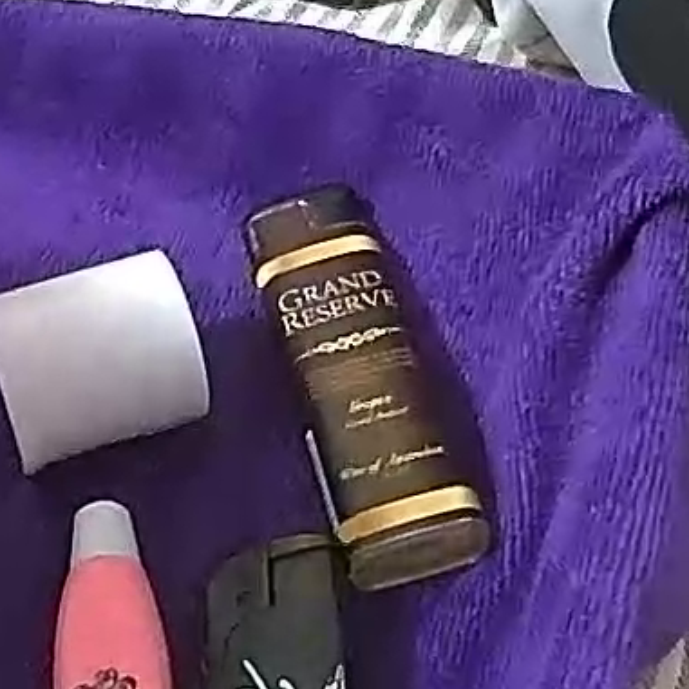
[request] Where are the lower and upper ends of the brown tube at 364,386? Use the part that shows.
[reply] 425,579 and 297,195
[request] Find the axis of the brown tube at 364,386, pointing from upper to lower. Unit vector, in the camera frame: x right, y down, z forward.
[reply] (0.24, 0.73, -0.64)
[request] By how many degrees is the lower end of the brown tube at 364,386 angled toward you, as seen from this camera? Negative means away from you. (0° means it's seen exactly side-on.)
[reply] 39
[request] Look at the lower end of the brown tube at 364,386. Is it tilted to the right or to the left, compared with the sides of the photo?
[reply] to the right
